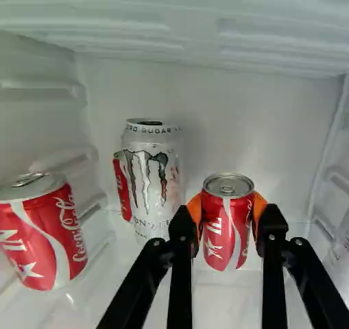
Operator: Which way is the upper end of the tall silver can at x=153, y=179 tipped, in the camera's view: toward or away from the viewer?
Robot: Toward the viewer
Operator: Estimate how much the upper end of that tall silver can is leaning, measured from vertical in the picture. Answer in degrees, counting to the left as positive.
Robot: 2
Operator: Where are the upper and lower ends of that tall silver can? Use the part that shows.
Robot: x=151, y=119 and x=155, y=241
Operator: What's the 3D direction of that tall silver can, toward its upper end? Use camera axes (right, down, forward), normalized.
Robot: (0.02, -0.94, -0.33)
